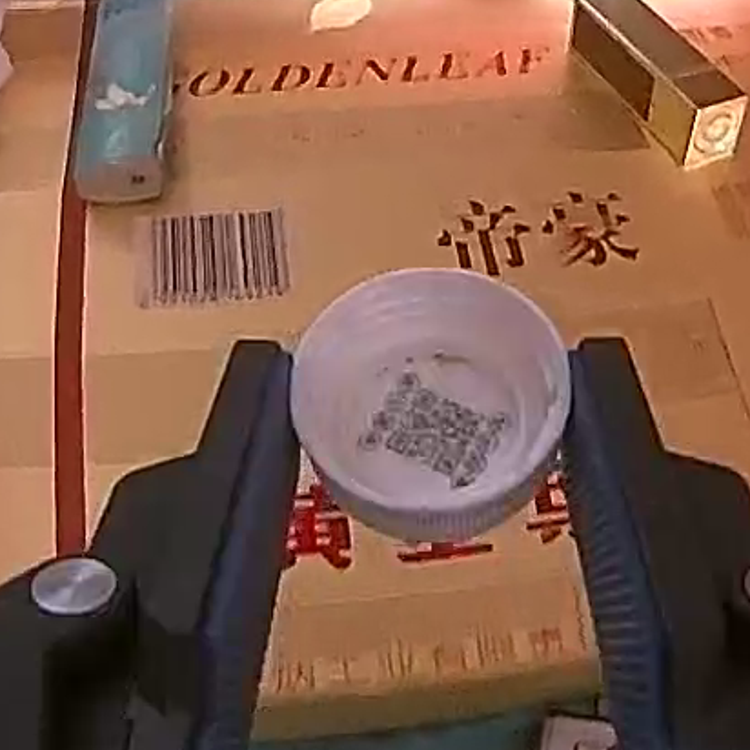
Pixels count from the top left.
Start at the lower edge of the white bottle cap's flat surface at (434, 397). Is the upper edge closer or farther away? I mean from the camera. Farther away
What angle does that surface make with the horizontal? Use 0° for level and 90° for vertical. 17°
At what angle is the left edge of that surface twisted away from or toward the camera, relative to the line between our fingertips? 1° toward the camera
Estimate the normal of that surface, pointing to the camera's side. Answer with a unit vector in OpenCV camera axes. x=-0.02, y=-0.27, z=-0.96
